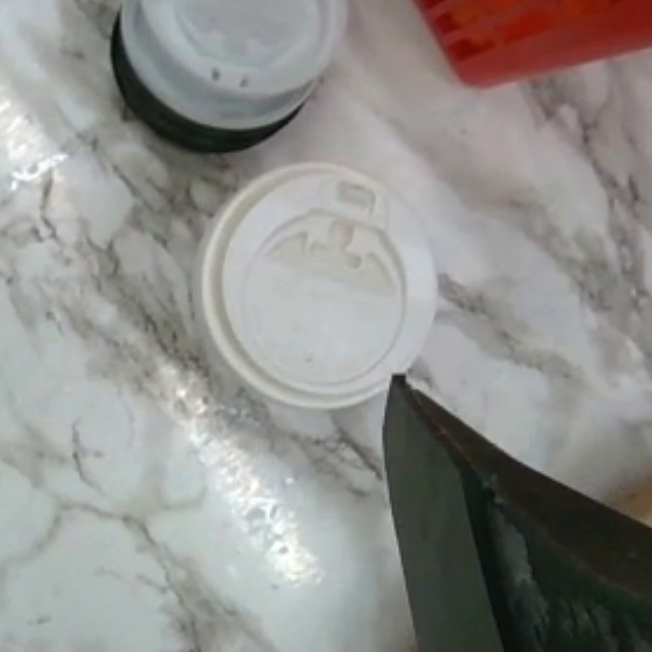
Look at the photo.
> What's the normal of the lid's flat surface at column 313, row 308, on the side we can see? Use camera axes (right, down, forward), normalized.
[0.30, -0.02, -0.95]
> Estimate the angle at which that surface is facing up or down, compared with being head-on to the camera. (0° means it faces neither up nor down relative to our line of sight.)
2° up
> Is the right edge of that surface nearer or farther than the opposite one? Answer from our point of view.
farther
